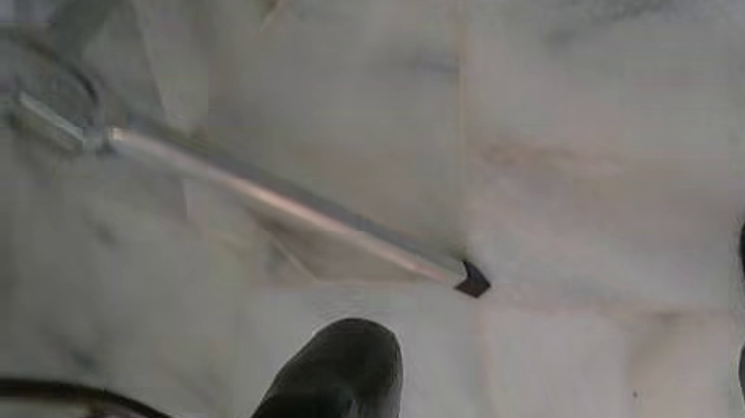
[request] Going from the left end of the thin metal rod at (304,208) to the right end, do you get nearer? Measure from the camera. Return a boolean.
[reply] False
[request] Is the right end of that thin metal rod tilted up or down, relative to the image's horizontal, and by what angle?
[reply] Down by 24°.
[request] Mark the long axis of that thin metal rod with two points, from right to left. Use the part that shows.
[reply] (467,280) and (110,123)
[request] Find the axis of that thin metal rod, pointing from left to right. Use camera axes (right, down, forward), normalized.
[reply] x=0.78, y=0.37, z=0.51
